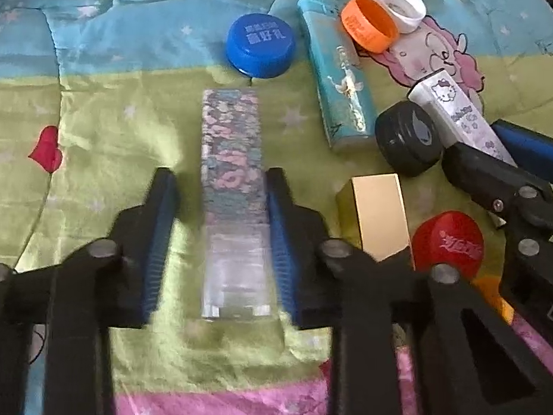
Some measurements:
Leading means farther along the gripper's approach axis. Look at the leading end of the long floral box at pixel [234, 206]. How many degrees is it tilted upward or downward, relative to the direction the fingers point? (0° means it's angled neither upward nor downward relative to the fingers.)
38 degrees up
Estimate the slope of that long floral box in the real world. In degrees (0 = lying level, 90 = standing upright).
0 degrees
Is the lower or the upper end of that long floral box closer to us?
lower
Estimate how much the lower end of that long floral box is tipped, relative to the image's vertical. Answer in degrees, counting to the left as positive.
-2
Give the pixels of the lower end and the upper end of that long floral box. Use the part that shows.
[239, 322] and [229, 88]
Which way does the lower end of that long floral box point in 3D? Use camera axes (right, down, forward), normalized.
[0.09, 0.95, -0.28]
